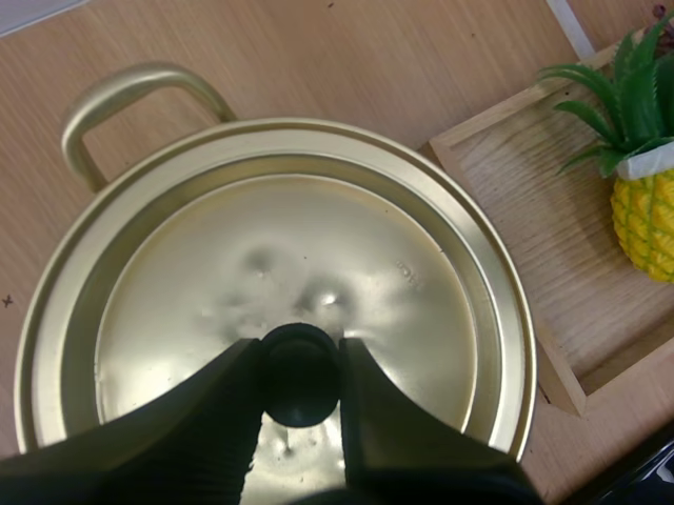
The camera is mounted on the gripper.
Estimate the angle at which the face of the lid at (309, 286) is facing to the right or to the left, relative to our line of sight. to the right by 2°
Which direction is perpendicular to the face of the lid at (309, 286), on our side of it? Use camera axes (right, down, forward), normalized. (0.11, -0.05, -0.99)
